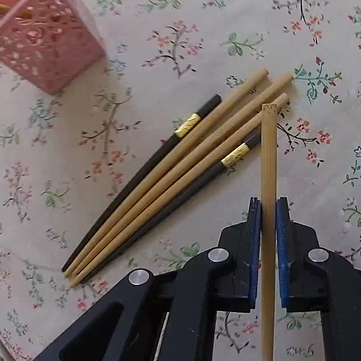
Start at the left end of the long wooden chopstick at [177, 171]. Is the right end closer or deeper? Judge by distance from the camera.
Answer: Closer.
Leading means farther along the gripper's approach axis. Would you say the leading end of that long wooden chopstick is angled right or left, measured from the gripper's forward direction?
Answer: Right.
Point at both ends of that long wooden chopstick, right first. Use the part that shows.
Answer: [291, 75] and [73, 273]
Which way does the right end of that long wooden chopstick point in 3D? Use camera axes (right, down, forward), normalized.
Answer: x=0.74, y=-0.66, z=-0.13
